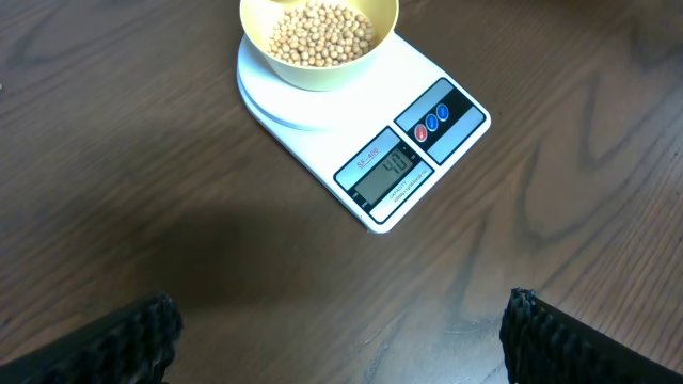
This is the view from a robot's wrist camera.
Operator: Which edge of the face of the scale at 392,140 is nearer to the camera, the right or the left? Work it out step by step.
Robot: Normal (right, down, forward): x=0.10, y=-0.26, z=-0.96
Result: left
